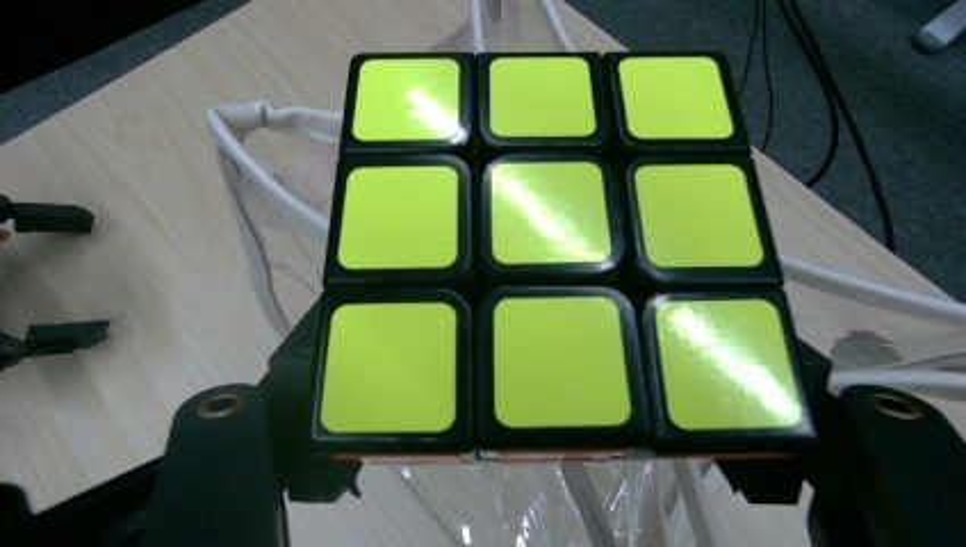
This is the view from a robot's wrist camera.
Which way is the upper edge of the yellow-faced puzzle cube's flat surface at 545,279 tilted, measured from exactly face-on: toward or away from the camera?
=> Away from the camera
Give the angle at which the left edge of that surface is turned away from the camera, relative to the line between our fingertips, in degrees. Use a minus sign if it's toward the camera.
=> 1
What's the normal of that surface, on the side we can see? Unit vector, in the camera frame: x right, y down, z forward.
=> (0.00, -0.39, -0.92)
